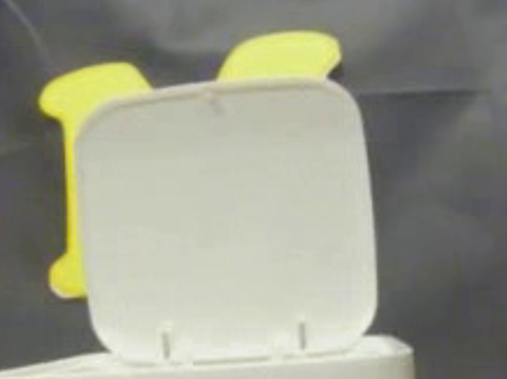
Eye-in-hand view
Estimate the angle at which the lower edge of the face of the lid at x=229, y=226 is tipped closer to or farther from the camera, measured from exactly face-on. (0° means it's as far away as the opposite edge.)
Closer by 4°
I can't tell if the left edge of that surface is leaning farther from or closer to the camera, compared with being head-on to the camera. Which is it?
Farther
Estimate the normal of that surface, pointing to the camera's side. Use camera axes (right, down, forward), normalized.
(-0.16, -0.12, -0.98)
